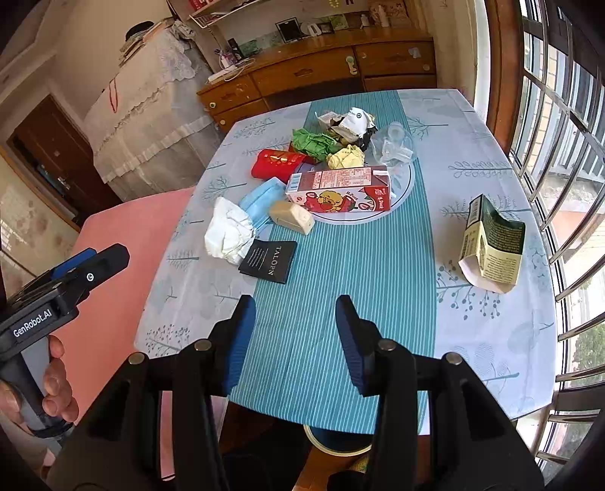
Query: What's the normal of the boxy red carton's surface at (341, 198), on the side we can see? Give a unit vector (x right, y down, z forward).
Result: [-0.19, 0.87, -0.45]
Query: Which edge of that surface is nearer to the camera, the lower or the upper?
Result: The upper edge.
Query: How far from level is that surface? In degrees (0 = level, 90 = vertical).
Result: 89°.
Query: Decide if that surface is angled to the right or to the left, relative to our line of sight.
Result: To the left.
